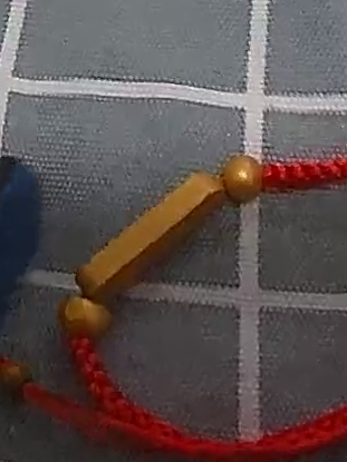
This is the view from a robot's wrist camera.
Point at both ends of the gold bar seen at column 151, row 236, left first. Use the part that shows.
column 83, row 294 and column 217, row 178
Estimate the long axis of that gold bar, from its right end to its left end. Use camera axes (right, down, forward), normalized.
x=-0.74, y=0.67, z=-0.10
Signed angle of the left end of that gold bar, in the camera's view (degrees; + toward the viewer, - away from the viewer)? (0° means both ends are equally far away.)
4
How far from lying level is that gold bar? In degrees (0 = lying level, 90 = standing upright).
1 degree
